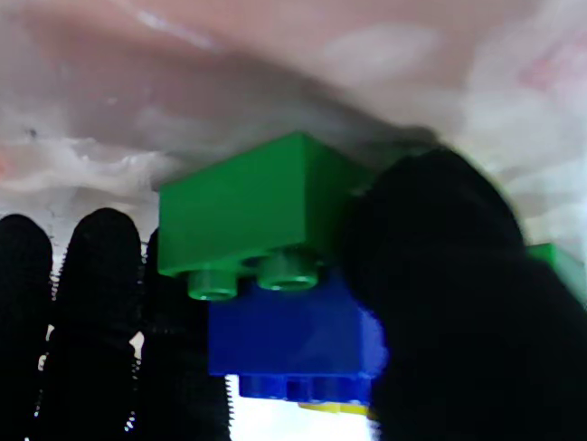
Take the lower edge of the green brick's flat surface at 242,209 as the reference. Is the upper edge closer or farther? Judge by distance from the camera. farther
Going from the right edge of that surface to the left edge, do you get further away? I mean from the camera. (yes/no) yes
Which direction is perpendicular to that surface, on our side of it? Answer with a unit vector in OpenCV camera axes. (-0.46, -0.21, -0.86)
